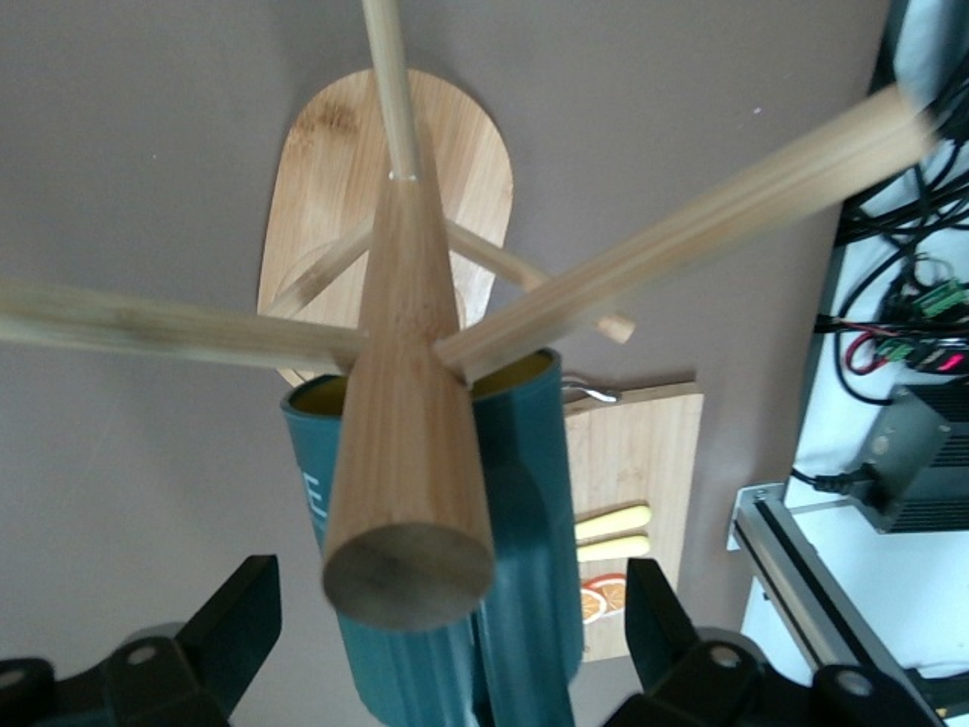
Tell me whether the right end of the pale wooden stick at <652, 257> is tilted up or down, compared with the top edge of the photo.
up
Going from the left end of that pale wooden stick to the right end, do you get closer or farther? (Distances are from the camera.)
closer
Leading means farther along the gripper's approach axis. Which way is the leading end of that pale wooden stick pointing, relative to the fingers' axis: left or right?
left
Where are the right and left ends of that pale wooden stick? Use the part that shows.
<921, 113> and <446, 368>
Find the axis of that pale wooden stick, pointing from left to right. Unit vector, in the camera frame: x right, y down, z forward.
(0.74, -0.38, -0.56)
